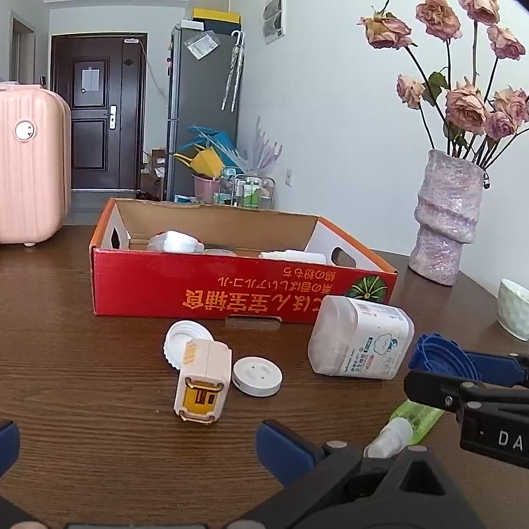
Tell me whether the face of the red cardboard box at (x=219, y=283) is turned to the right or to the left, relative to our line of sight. right
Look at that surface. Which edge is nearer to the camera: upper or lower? the upper edge
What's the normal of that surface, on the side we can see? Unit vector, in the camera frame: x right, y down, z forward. x=0.27, y=0.44, z=-0.86
